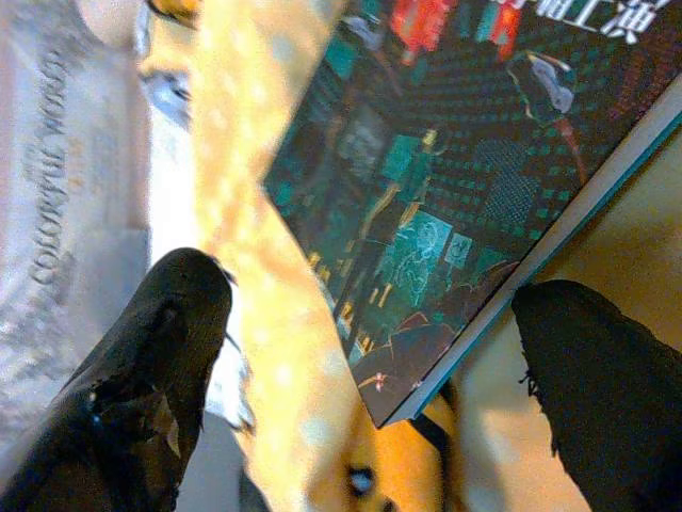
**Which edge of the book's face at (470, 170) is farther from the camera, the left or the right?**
left

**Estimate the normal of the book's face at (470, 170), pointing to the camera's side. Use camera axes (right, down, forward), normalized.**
(-0.84, -0.06, -0.54)

